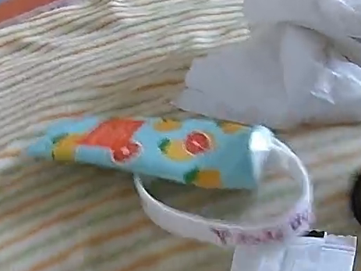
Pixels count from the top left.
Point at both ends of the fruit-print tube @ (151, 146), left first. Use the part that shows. (29, 139) and (274, 164)
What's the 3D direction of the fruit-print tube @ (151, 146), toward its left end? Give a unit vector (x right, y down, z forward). [-0.96, -0.13, 0.25]
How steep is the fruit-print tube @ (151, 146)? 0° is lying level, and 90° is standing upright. 1°
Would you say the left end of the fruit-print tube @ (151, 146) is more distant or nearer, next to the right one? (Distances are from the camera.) more distant
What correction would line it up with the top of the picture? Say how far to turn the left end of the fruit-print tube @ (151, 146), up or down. turn it 6° down
